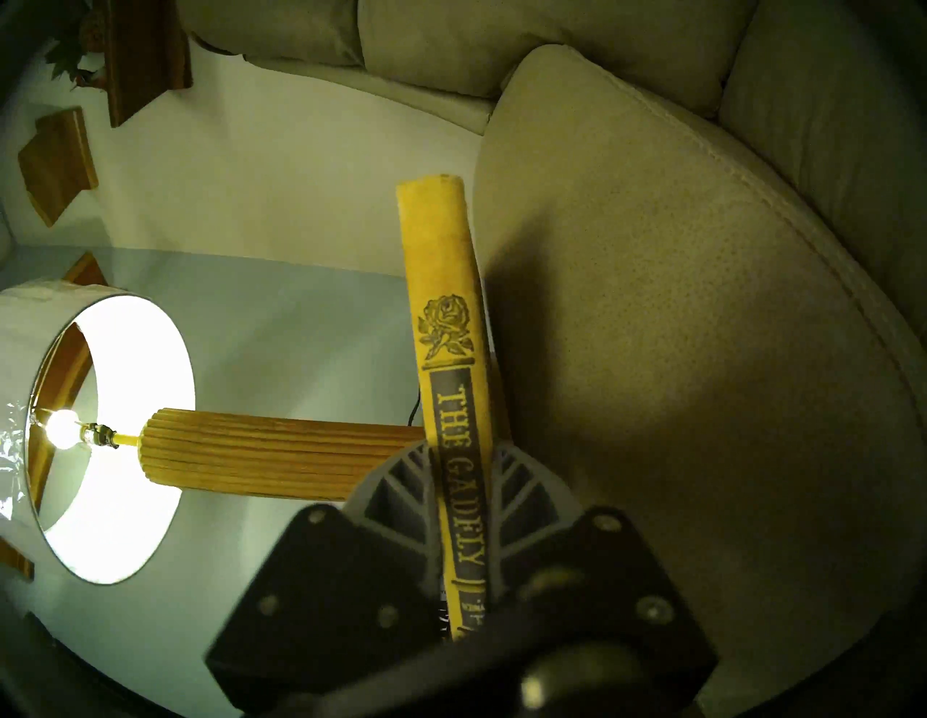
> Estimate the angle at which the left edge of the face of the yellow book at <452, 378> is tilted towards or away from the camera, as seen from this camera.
Away by 6°.
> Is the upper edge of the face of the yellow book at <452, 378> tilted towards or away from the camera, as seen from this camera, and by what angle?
Towards by 3°.
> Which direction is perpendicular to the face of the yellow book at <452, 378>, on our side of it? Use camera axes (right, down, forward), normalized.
x=-0.07, y=0.00, z=-1.00
